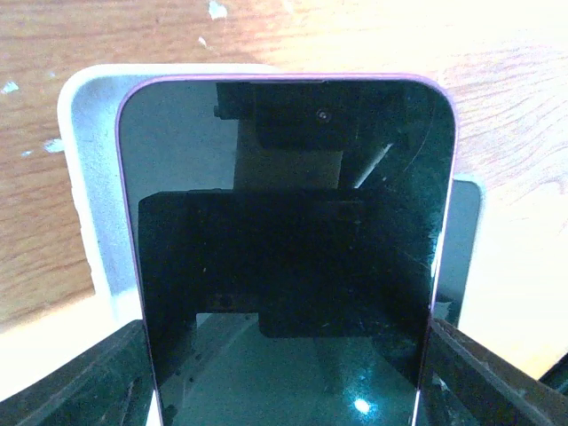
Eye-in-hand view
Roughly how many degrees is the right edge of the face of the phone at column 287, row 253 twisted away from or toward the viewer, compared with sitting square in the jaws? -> 1 degree away
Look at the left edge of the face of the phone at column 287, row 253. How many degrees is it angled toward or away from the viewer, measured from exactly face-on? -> 2 degrees toward
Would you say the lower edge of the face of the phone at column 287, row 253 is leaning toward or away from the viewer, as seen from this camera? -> away
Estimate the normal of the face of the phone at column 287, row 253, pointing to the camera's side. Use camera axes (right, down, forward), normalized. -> (0.02, 0.26, -0.97)
